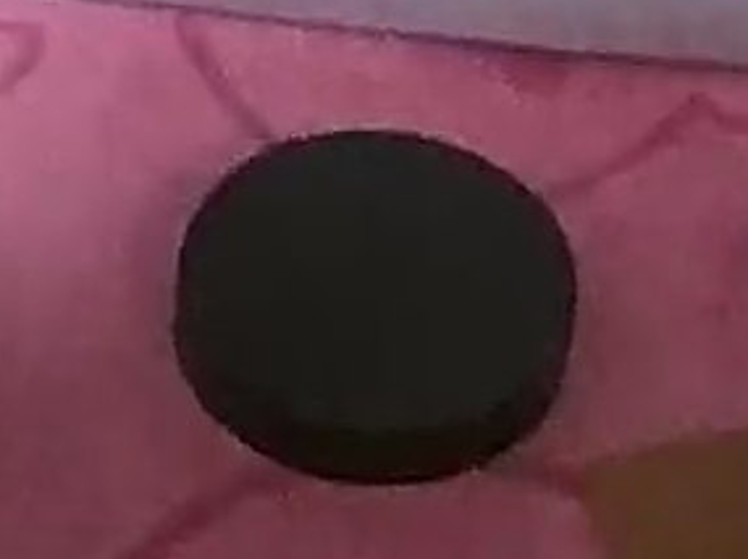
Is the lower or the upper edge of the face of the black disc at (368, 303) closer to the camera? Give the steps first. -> Normal (right, down, forward): x=-0.03, y=-0.63, z=-0.78
Result: the lower edge
